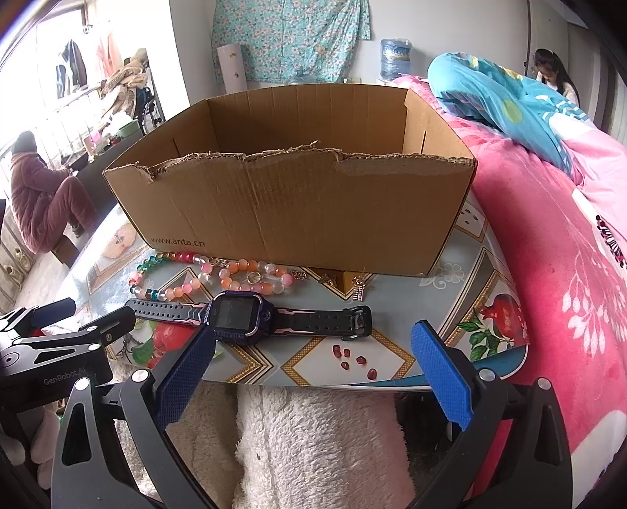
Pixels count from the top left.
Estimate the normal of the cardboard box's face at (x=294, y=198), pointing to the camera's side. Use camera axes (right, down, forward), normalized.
[-0.16, 0.78, -0.61]

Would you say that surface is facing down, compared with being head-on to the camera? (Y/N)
Y

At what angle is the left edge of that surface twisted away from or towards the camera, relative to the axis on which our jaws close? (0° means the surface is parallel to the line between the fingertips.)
9° away from the camera

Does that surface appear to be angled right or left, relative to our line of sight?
left

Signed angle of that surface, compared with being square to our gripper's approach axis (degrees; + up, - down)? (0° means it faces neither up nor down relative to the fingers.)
-38

